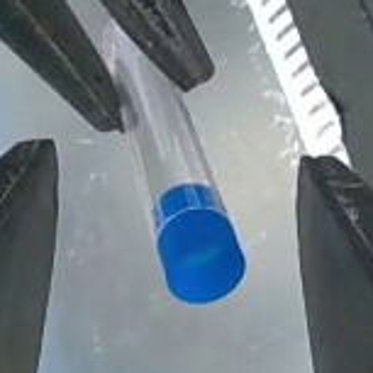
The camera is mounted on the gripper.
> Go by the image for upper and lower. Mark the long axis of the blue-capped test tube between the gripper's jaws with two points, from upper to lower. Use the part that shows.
(123, 21) and (216, 300)
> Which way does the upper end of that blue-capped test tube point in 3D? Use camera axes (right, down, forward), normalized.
(-0.21, -0.59, 0.78)
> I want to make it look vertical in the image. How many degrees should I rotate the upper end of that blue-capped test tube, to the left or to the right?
Turn it to the right by 18 degrees
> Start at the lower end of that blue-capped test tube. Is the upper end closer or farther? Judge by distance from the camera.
Farther
